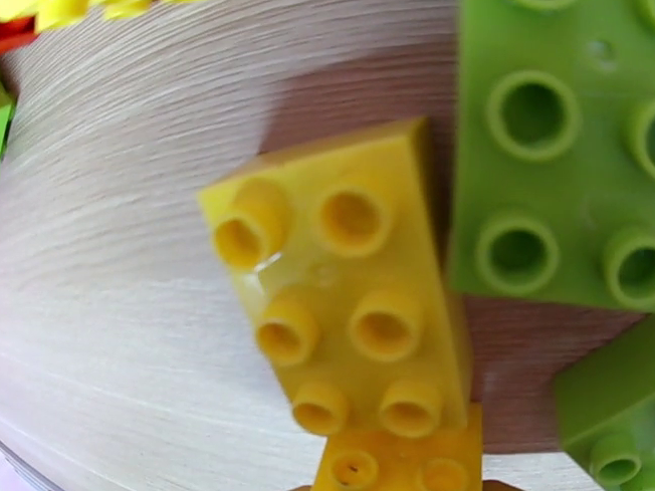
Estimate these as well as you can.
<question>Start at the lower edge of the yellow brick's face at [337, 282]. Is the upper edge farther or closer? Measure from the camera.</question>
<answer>closer</answer>
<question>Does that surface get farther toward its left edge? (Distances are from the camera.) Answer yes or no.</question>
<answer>yes</answer>
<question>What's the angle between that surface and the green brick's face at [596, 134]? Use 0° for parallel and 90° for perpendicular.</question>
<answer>4°</answer>
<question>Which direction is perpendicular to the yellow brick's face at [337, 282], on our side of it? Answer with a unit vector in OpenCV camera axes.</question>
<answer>[-0.30, 0.40, -0.87]</answer>
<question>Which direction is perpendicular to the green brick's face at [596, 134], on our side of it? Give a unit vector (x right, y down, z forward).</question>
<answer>[-0.37, 0.41, -0.83]</answer>
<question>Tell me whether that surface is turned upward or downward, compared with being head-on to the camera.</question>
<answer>downward</answer>
